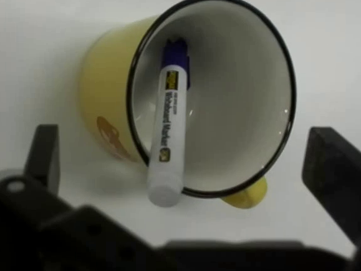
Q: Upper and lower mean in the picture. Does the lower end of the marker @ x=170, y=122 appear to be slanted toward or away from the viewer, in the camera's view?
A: Toward the viewer
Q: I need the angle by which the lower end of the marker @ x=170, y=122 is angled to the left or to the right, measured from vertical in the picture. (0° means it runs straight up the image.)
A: To the left by 5 deg
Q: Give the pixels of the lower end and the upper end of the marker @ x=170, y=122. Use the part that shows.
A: x=162, y=206 and x=177, y=38
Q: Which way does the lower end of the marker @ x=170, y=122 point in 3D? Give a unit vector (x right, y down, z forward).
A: (-0.04, 0.63, -0.78)
